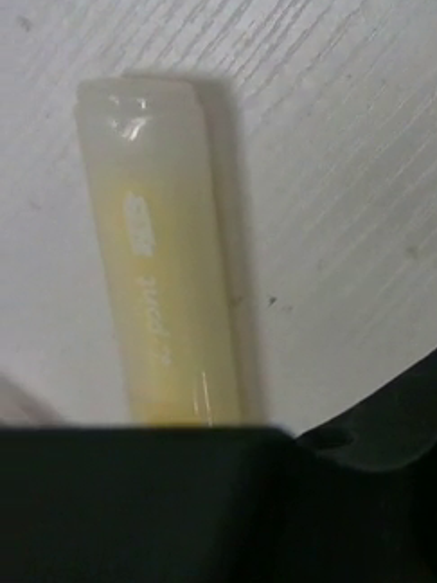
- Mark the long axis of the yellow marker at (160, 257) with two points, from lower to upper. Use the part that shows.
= (185, 435) and (135, 77)
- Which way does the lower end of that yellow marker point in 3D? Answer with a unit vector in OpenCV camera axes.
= (0.11, 0.91, 0.40)
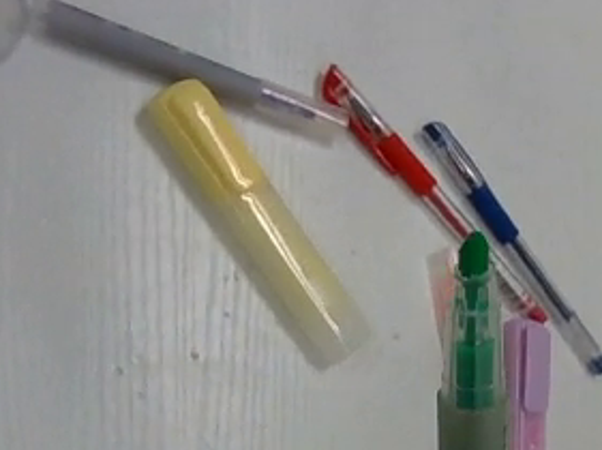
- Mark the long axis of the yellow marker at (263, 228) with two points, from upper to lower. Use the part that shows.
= (170, 87) and (347, 355)
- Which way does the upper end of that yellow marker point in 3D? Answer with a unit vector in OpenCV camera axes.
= (-0.54, -0.84, -0.06)
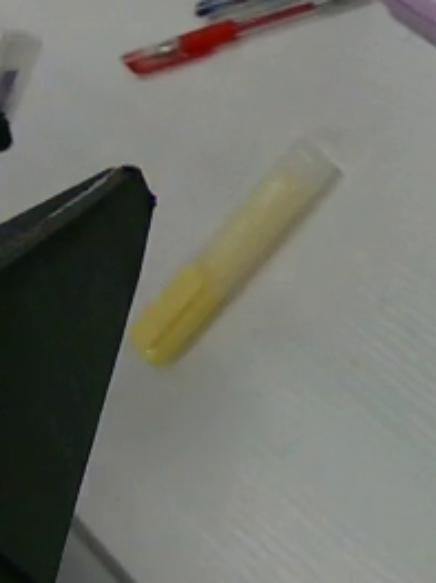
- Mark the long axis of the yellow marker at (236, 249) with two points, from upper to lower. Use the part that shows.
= (323, 152) and (142, 354)
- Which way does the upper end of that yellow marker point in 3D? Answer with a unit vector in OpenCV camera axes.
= (0.65, -0.73, -0.21)
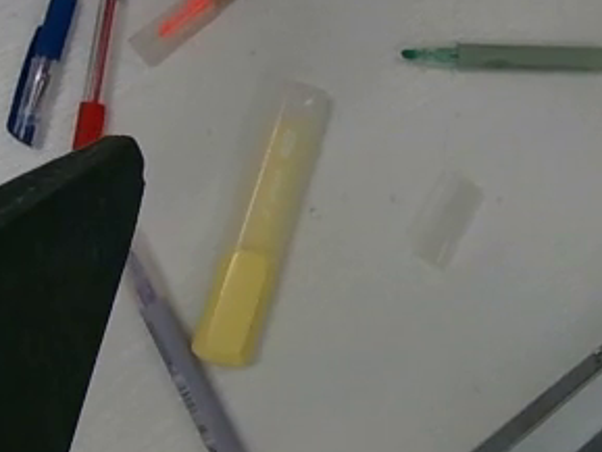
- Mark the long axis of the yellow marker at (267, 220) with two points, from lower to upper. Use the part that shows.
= (219, 364) and (312, 87)
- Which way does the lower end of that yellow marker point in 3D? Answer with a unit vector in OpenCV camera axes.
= (-0.30, 0.94, -0.15)
